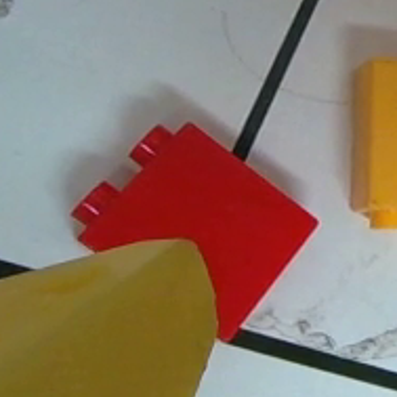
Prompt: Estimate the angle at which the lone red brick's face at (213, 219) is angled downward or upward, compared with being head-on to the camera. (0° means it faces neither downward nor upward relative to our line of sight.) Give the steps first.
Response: Normal (right, down, forward): [0.08, -0.08, -0.99]
Result: 3° up

